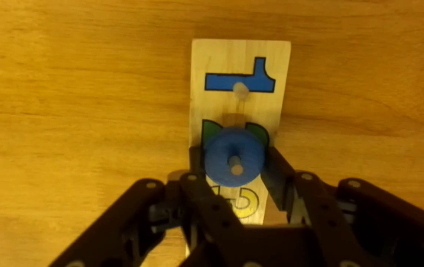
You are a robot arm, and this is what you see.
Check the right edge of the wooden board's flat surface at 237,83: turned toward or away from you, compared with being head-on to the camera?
away from me
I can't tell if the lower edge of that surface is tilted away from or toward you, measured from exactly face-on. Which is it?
away from me
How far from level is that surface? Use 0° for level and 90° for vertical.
2°
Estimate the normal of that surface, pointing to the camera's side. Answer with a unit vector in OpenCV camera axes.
x=0.07, y=0.35, z=-0.94
